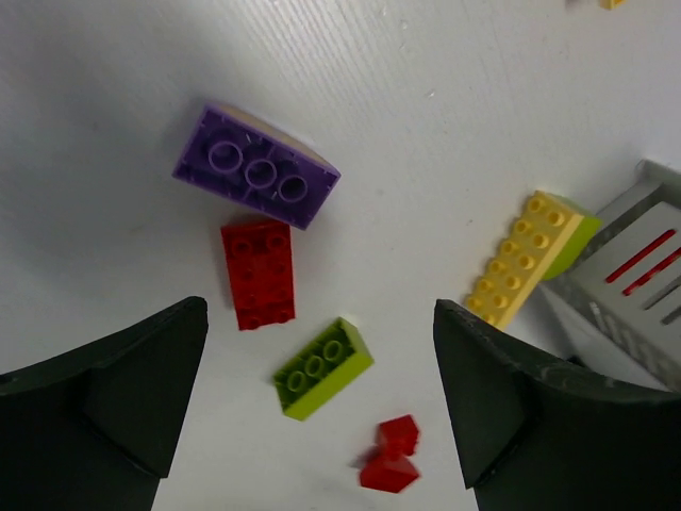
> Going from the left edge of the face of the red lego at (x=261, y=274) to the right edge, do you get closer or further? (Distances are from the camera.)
further
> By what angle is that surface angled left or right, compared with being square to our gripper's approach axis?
right by 19 degrees
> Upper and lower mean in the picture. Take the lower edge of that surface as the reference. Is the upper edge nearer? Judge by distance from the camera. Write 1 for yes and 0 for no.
1
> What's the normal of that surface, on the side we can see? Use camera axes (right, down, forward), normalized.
(0.32, 0.56, -0.77)
